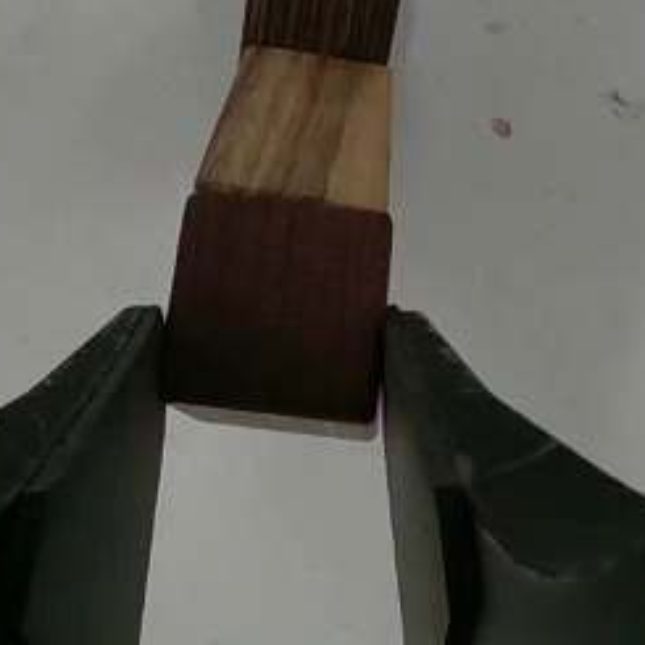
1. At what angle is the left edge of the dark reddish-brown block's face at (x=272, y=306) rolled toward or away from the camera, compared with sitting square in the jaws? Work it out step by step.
Normal (right, down, forward): (-0.05, -0.10, -0.99)
Line between the fingertips: (1.00, -0.01, 0.01)
Result: 3° away
